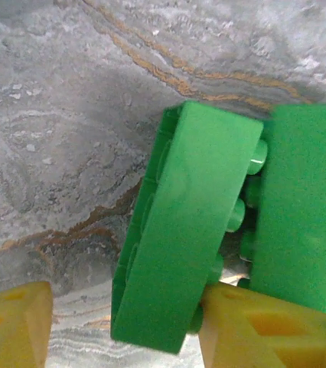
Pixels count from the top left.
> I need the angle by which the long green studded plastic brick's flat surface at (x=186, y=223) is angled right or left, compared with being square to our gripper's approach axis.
left by 1 degree
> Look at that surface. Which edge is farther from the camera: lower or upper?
lower
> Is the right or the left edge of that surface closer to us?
left
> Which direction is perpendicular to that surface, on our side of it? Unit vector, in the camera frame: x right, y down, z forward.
x=0.11, y=0.15, z=-0.98
